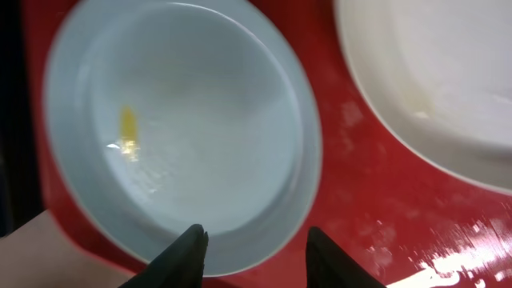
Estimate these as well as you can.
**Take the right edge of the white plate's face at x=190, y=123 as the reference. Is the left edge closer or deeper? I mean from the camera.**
Deeper.

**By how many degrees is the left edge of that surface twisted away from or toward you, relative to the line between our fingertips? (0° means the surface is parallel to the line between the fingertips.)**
15 deg away.

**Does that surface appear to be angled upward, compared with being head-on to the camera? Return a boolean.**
False

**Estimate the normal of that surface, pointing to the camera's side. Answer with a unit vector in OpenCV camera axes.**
(-0.26, 0.25, -0.93)

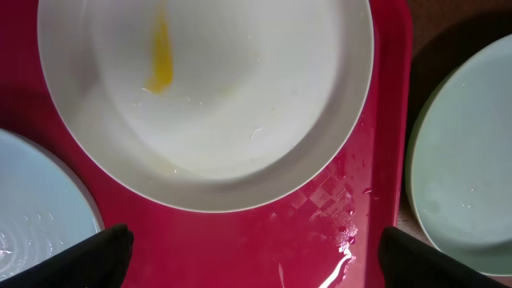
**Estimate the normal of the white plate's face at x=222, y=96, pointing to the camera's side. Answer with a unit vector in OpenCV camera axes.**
(0.09, 0.22, -0.97)

